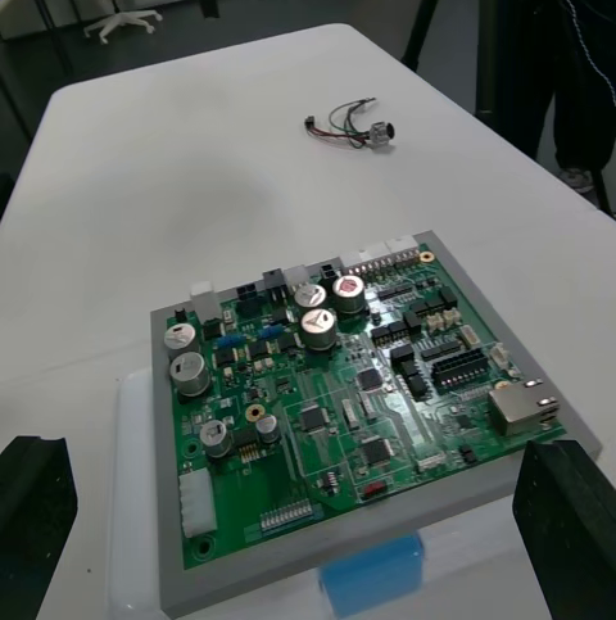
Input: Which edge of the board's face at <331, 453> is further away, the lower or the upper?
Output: upper
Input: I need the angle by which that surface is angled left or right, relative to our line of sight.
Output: left by 6°
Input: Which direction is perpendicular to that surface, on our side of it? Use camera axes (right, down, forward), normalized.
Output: [-0.13, -0.65, -0.75]
